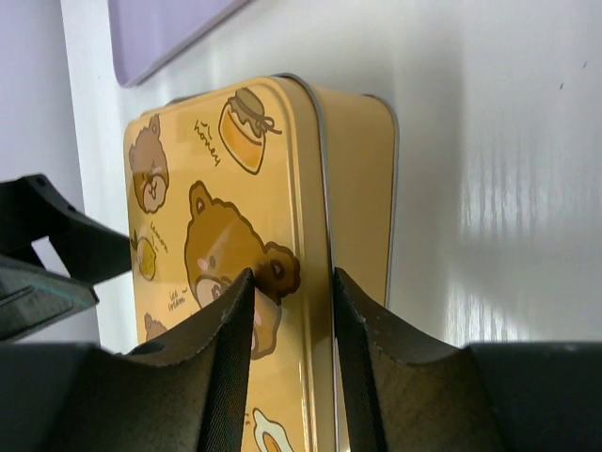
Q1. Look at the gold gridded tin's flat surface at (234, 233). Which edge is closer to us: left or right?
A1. Right

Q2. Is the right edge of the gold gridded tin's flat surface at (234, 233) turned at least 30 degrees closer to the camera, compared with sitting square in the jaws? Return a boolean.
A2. True

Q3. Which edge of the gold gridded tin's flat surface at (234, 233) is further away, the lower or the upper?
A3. Lower

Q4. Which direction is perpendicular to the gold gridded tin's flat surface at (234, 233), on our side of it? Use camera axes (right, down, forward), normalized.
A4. (-0.71, 0.11, -0.69)

